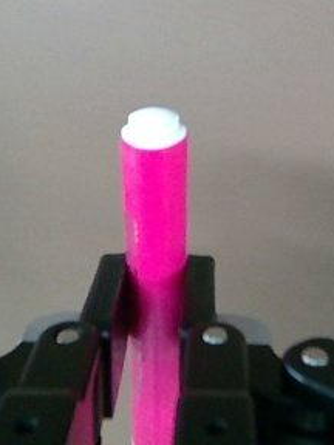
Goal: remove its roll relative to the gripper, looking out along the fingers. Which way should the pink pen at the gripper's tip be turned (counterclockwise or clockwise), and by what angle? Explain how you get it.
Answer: Ends: lower (156, 444); upper (154, 107)
Axis, upper to lower (right, down, forward): [0.00, 0.85, 0.52]
Fingers: [0.04, -0.35, 0.94]
Result: Turn it 2° counterclockwise.
